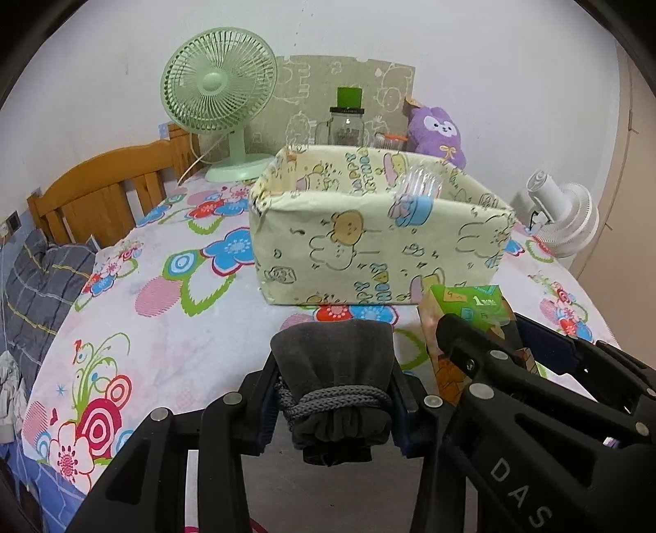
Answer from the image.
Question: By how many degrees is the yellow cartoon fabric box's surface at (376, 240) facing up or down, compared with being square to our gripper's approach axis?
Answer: down by 29 degrees

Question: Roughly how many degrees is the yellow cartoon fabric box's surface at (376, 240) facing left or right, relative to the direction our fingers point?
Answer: right by 4 degrees

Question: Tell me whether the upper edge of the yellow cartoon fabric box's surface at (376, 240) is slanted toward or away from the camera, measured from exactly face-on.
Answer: toward

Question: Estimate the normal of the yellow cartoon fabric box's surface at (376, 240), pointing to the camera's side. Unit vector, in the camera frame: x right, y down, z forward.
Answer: [0.06, 0.63, -0.77]

